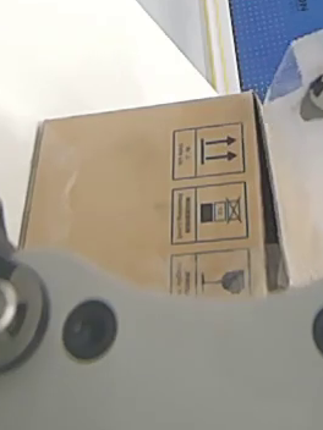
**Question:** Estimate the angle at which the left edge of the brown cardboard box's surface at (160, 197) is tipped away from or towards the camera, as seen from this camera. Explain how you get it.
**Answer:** Normal (right, down, forward): x=-0.31, y=-0.13, z=-0.94
Result: away from the camera by 19°

